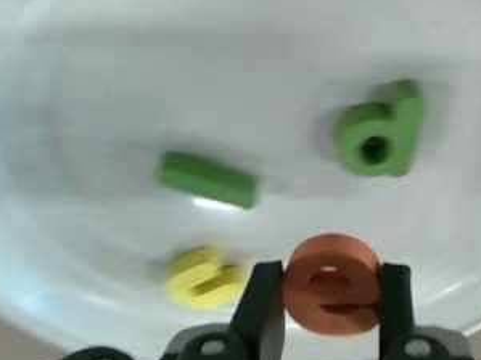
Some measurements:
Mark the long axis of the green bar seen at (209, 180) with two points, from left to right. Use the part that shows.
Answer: (158, 163) and (259, 196)
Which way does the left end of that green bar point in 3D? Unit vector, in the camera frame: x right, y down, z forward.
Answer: (-0.92, -0.33, -0.20)
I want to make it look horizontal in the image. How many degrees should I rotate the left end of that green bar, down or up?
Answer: Turn it down by 18 deg.
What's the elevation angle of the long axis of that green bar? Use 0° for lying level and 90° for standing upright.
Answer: 1 deg.
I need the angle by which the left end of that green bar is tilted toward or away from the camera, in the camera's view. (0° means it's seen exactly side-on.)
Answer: Toward by 9 deg.
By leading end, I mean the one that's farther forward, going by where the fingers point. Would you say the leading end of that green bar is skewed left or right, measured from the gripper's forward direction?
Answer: Right.
